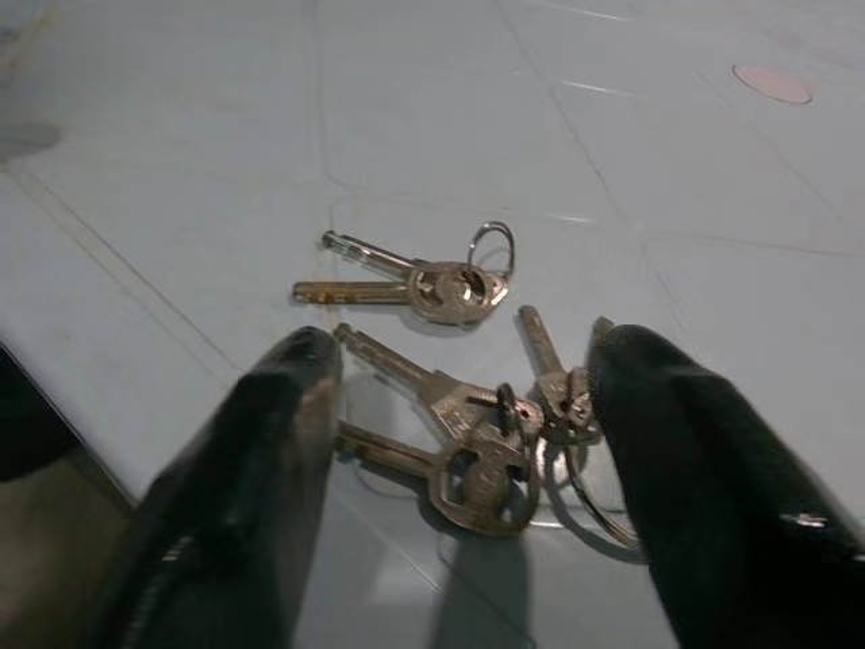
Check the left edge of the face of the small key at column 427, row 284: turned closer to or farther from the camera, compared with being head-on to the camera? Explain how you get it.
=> Normal (right, down, forward): [0.18, -0.66, -0.73]
Result: closer
